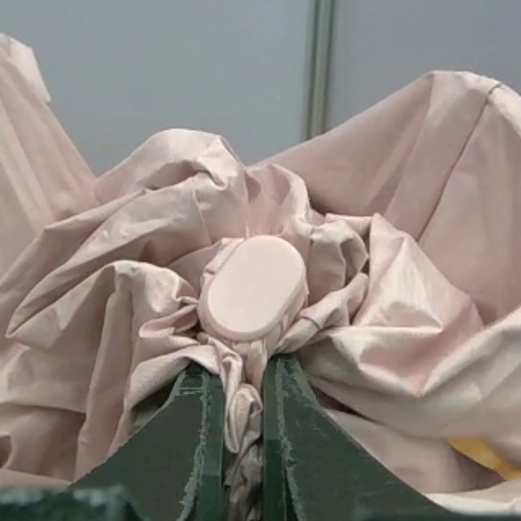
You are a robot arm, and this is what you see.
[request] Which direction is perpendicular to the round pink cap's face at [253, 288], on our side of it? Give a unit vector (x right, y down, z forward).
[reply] [-0.02, -0.63, -0.78]
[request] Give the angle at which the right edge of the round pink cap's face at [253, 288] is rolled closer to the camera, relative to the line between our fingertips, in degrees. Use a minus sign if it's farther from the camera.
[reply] 2
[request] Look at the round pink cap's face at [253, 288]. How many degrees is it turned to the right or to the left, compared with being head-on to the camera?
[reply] 2 degrees left
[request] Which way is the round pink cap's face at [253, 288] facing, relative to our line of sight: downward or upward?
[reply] up
